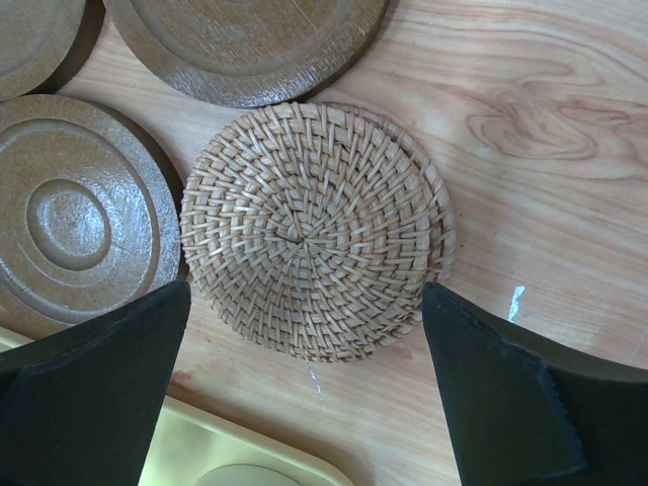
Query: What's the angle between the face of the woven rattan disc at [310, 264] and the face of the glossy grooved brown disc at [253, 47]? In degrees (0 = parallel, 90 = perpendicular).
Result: 3°
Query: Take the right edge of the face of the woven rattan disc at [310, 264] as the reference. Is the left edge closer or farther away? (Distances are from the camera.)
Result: farther away
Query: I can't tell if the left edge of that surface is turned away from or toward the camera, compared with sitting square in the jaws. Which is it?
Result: away from the camera
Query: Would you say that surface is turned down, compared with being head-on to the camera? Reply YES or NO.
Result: YES
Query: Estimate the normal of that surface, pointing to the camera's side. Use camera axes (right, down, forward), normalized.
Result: (-0.14, 0.25, -0.96)
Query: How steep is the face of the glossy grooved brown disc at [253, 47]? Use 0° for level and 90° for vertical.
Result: 2°
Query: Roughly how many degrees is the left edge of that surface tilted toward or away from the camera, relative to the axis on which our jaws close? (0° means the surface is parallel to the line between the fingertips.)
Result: away from the camera by 10°
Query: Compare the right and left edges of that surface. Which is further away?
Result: the left edge
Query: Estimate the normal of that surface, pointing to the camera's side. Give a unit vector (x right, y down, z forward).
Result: (-0.16, 0.29, -0.94)
